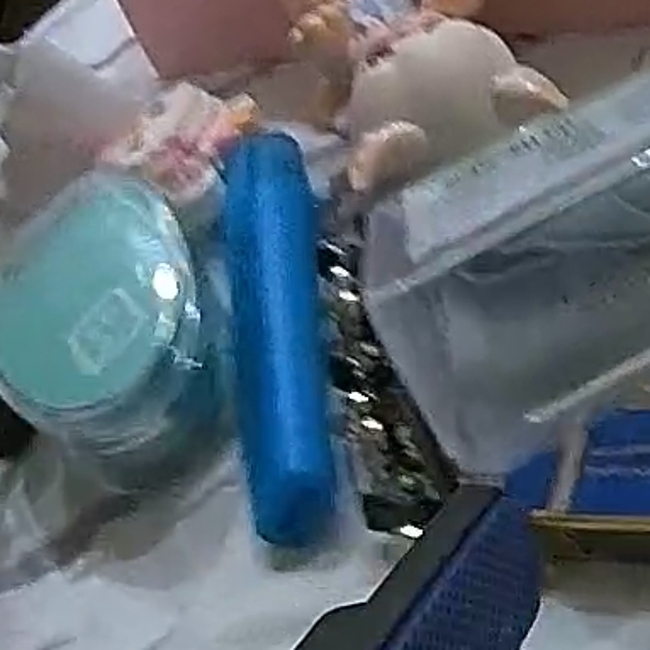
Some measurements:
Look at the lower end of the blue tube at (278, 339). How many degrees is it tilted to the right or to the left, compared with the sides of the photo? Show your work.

Ends: lower (305, 545); upper (270, 133)
Result: Right by 5 deg.

